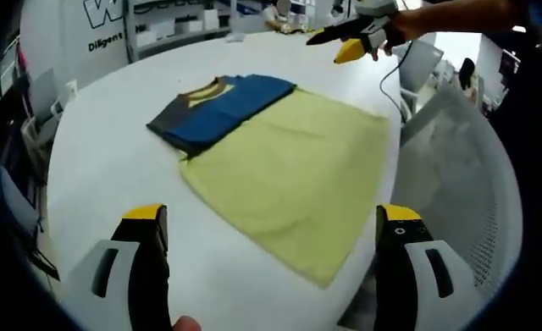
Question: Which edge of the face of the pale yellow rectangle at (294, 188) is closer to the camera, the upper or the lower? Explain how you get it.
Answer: Normal (right, down, forward): (0.06, -0.65, -0.75)
Result: The lower edge

